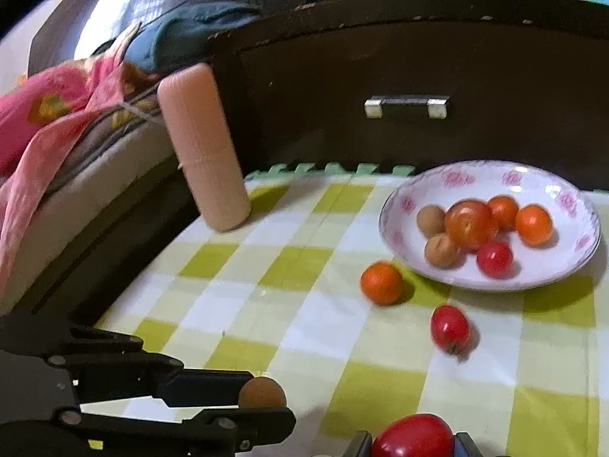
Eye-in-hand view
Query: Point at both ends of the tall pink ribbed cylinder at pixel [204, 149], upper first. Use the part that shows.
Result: [179, 71] and [233, 228]
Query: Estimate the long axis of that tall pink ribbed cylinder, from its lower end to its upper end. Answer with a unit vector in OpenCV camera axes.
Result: (-0.25, -0.82, -0.51)
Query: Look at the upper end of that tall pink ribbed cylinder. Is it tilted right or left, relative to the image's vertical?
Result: left
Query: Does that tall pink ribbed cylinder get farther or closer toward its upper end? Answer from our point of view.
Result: closer
